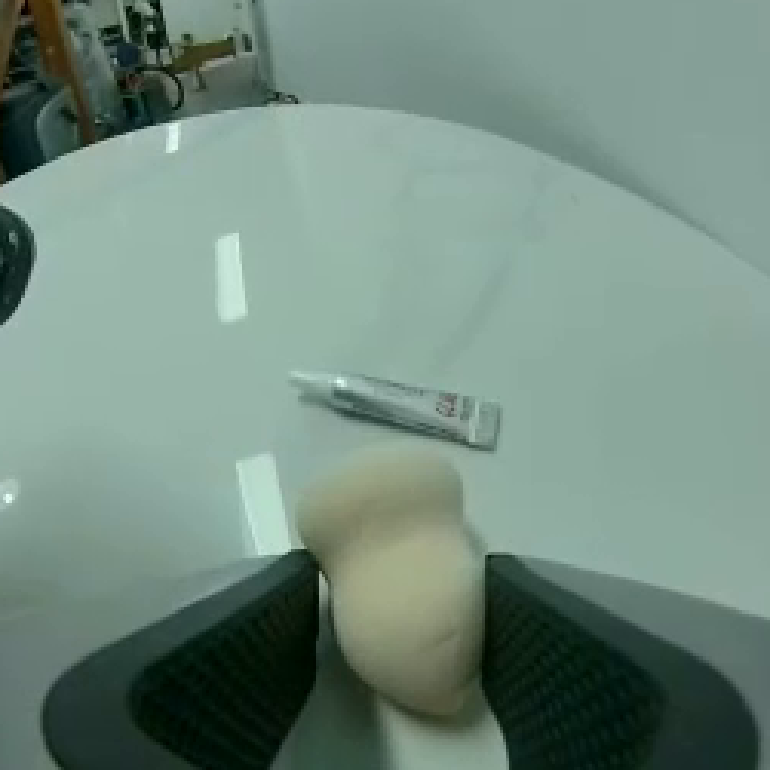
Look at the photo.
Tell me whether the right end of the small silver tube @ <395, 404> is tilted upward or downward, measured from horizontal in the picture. Downward
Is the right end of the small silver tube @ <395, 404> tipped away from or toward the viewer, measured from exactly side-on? Toward the viewer
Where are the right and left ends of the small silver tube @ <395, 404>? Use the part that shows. <500, 426> and <290, 381>
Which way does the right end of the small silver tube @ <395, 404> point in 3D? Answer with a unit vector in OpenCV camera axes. [0.96, 0.20, -0.18]
